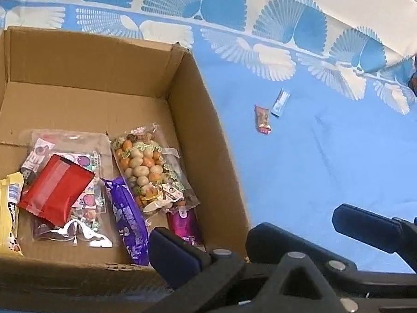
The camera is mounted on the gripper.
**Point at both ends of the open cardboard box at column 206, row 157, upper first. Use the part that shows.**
column 170, row 58 and column 232, row 259

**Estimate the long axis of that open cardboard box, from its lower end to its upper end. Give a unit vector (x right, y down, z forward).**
(-0.25, -0.75, 0.61)

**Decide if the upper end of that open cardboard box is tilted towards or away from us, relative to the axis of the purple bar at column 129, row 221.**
Away from us

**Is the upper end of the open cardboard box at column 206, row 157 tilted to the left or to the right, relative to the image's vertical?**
To the left

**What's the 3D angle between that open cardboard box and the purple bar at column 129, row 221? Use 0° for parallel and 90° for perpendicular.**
16 degrees

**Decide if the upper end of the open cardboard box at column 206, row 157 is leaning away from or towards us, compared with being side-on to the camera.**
Away from us

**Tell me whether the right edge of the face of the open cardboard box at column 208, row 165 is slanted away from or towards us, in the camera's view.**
Towards us

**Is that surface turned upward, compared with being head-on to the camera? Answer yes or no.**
Yes

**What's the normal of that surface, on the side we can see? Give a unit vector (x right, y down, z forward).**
(-0.86, -0.11, -0.49)

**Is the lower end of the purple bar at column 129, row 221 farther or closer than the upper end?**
Closer

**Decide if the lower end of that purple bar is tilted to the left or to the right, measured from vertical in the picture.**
To the right

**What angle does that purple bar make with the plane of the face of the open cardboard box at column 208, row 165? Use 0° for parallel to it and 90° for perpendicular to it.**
15 degrees

